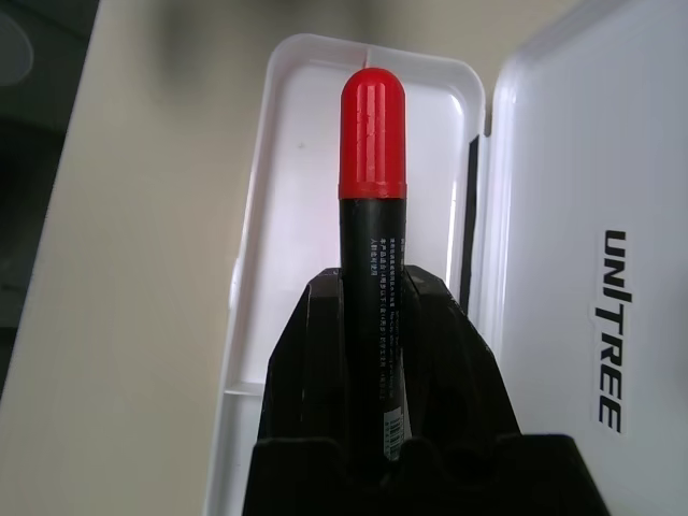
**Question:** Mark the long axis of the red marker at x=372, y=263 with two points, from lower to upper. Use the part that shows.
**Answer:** x=375, y=462 and x=369, y=68

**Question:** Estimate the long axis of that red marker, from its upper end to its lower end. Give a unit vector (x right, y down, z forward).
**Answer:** x=0.02, y=1.00, z=0.05

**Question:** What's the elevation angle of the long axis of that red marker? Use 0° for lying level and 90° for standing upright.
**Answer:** 9 degrees

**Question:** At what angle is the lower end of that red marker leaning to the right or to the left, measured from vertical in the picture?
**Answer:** 1 degree to the right

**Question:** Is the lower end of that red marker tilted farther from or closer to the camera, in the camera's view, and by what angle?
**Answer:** 4 degrees farther from the camera

